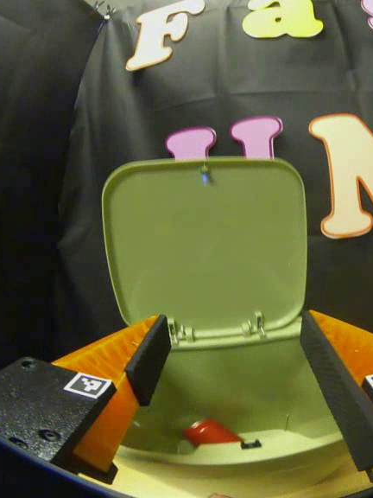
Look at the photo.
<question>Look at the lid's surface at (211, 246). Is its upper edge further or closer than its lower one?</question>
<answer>closer</answer>
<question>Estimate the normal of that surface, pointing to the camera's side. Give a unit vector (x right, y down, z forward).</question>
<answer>x=0.00, y=0.28, z=-0.96</answer>
